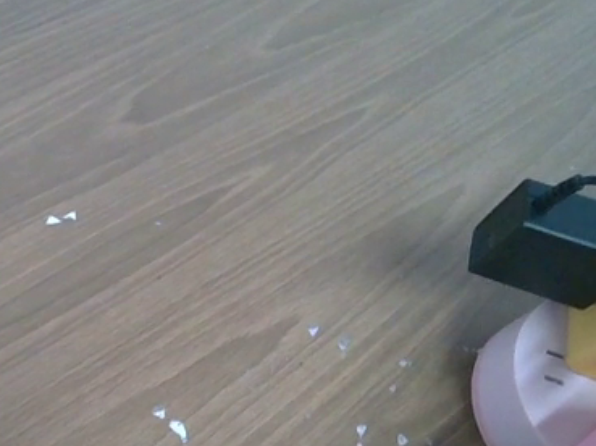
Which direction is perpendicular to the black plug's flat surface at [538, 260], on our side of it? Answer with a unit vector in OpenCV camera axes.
x=-0.43, y=0.68, z=-0.60

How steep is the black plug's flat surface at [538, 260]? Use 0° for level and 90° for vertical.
82 degrees

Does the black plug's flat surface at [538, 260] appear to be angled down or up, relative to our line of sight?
down

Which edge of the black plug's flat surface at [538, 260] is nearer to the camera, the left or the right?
right

